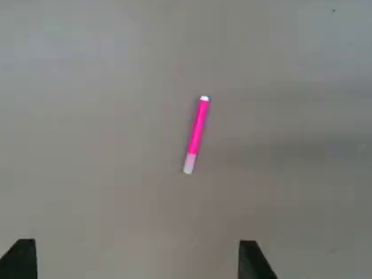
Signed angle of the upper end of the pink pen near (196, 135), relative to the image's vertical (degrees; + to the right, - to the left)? 13
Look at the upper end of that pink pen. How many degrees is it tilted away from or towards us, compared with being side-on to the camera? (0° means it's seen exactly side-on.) 11 degrees towards
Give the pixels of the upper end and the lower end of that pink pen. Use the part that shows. (205, 95) and (187, 174)
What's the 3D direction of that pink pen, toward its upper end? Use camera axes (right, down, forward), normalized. x=0.22, y=-0.96, z=-0.20
